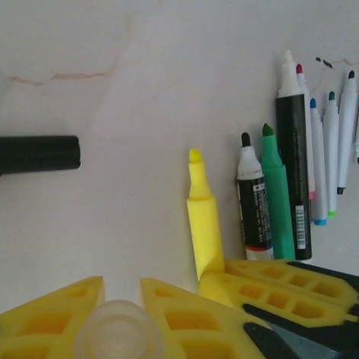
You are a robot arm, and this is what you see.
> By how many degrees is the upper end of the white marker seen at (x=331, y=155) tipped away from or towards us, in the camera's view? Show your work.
Ends: upper (x=330, y=91); lower (x=332, y=218)
Axis, lower to upper (right, down, forward): (-0.06, -0.99, -0.09)
Result: 2° towards us
